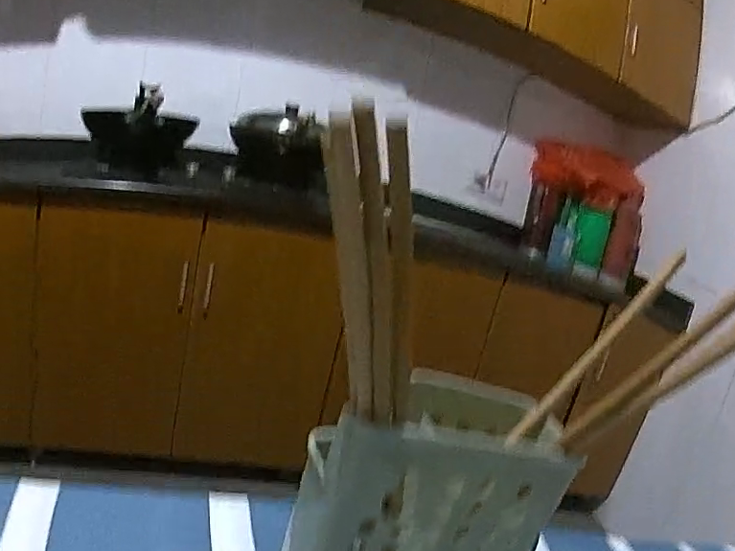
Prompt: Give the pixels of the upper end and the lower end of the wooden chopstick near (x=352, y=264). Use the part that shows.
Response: (x=333, y=113) and (x=362, y=418)

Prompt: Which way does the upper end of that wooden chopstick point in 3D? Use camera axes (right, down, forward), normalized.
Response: [-0.05, -0.88, -0.47]

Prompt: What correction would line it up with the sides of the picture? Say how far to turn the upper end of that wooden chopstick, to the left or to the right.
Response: turn it 6° to the right

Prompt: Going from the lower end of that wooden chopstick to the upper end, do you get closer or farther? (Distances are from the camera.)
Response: closer

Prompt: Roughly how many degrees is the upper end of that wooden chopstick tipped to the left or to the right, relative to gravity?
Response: 17° to the left

